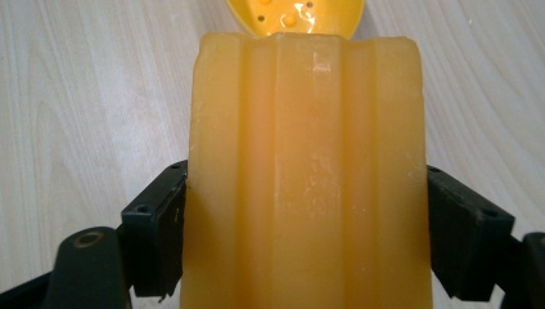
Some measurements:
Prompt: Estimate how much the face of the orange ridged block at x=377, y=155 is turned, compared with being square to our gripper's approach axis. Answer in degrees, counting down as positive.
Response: -24

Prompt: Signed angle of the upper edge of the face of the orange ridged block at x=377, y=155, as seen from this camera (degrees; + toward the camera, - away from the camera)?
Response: -6

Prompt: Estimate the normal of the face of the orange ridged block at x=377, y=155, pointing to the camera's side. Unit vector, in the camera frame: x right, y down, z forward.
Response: [-0.01, -0.10, -0.99]

